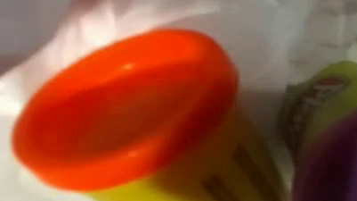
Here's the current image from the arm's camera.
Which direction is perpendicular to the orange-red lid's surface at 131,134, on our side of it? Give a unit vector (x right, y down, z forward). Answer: [-0.40, -0.65, -0.65]
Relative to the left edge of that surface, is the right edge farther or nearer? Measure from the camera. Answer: Nearer
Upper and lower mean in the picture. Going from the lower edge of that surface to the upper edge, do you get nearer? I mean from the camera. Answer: Nope
